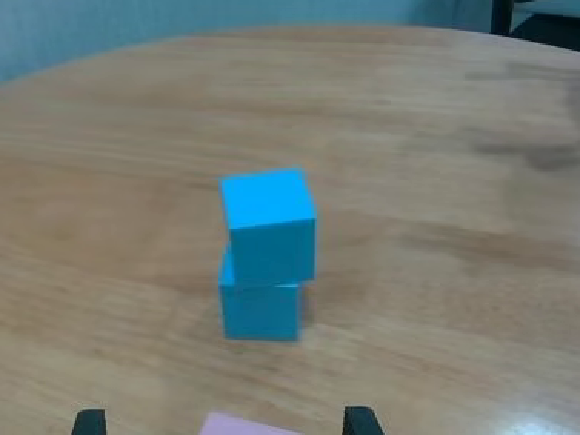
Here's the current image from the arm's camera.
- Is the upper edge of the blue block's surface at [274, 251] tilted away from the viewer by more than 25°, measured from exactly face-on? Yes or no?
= no
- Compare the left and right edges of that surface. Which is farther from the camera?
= right
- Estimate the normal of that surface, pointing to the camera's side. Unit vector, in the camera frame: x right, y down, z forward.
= (0.19, 0.60, -0.77)
